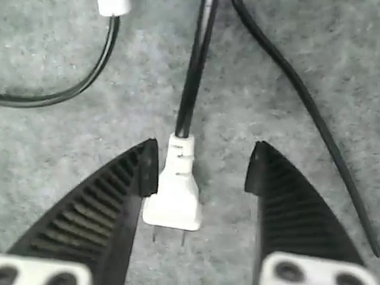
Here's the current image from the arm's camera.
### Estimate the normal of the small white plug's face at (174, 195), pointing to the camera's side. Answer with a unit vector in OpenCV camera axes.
(-0.04, 0.41, -0.91)

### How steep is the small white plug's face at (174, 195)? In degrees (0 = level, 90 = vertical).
1°

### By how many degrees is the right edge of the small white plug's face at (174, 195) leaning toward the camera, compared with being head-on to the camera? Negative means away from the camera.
5

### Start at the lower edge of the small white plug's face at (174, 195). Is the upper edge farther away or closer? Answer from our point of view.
closer

